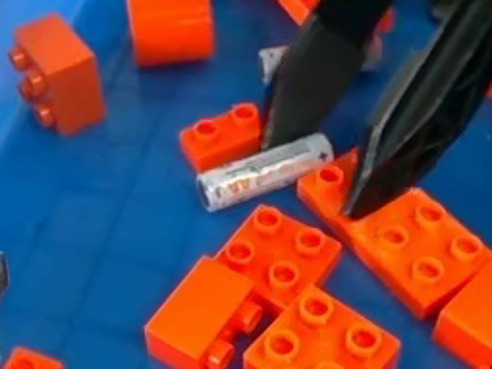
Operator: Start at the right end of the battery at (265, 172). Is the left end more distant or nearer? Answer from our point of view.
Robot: Nearer.
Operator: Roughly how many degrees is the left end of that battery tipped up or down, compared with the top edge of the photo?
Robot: Down by 22°.
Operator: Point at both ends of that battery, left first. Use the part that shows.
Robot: (201, 197) and (330, 146)
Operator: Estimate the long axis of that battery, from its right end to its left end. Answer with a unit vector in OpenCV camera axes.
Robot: [-0.88, 0.35, -0.32]
